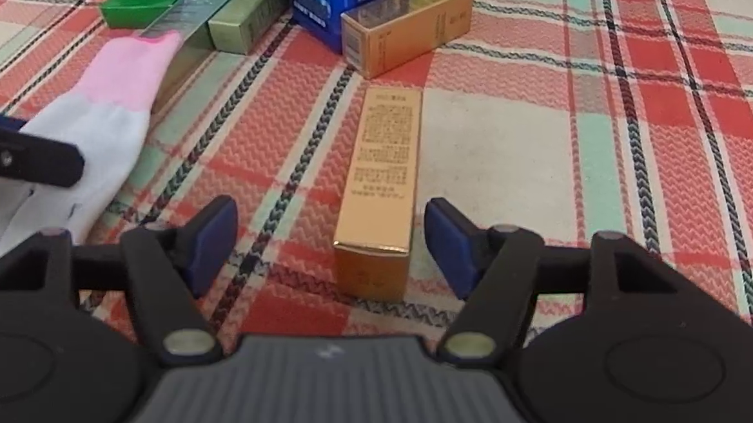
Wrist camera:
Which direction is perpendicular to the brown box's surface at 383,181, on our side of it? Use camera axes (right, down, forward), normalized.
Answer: x=-0.02, y=-0.59, z=-0.81
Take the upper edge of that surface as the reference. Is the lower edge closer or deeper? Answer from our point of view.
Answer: closer
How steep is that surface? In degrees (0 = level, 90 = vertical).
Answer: 1 degree
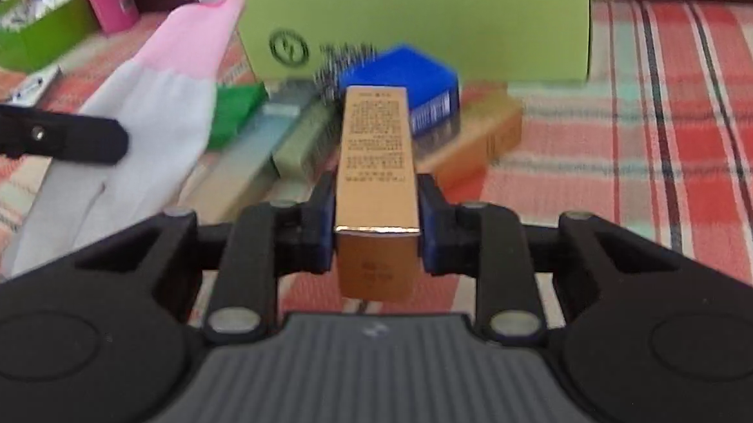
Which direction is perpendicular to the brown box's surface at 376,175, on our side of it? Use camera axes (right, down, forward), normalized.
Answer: x=0.00, y=-0.71, z=-0.70
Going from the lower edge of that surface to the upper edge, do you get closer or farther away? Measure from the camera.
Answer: farther away
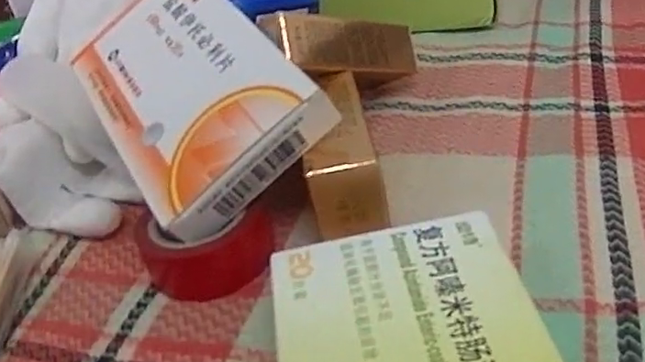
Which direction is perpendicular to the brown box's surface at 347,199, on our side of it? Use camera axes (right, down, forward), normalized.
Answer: x=-0.01, y=0.44, z=-0.90
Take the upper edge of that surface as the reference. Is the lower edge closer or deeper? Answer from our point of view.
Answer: deeper
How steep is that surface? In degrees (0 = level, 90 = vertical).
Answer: 84 degrees
